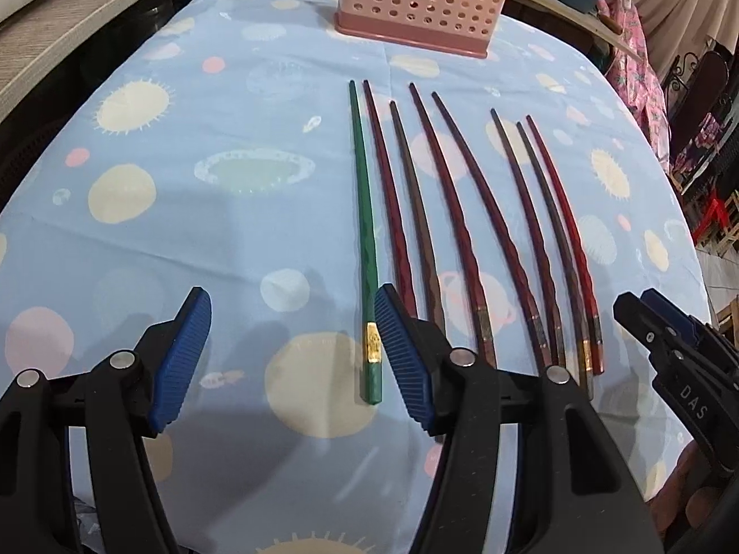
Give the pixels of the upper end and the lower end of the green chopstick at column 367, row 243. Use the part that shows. column 351, row 81 and column 371, row 404
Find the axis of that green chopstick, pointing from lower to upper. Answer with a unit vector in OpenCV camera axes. [-0.05, -0.91, 0.41]
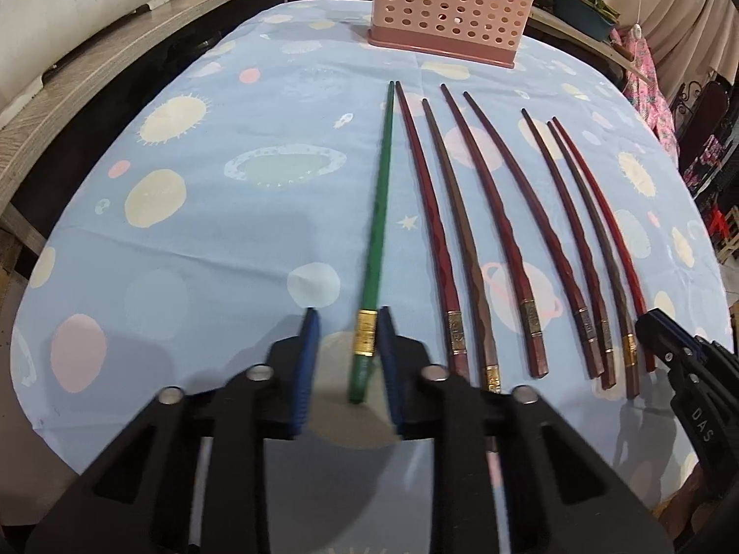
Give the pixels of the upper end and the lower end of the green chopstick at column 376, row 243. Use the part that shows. column 391, row 81 and column 355, row 404
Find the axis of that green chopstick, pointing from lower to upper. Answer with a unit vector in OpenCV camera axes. [0.11, -0.90, 0.42]
